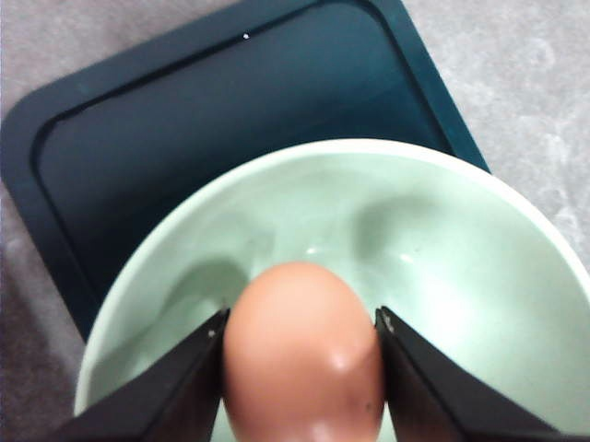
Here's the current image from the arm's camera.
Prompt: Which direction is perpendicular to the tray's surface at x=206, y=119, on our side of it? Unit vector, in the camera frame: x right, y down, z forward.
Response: (0.07, -0.07, -1.00)

